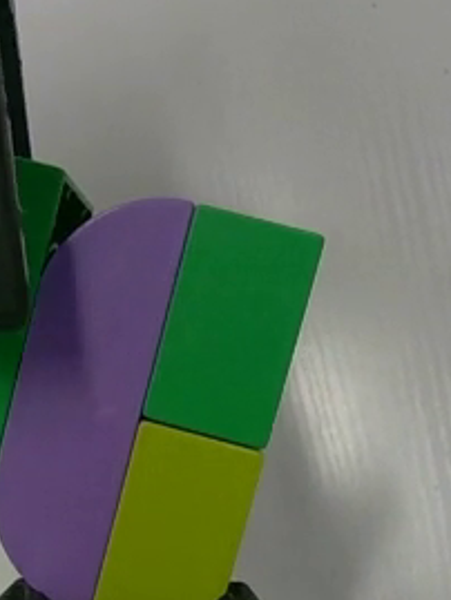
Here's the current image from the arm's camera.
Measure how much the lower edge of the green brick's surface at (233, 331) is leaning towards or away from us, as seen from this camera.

5° towards us

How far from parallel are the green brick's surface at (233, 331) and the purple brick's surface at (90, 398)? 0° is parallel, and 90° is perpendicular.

4°

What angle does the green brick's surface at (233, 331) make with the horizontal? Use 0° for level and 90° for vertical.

20°

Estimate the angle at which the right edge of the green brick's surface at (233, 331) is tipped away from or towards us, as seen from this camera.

5° away from us

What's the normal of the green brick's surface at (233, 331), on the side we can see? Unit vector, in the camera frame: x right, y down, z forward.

[0.08, -0.12, -0.99]

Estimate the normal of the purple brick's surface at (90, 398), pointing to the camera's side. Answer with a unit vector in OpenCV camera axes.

[0.02, -0.13, -0.99]

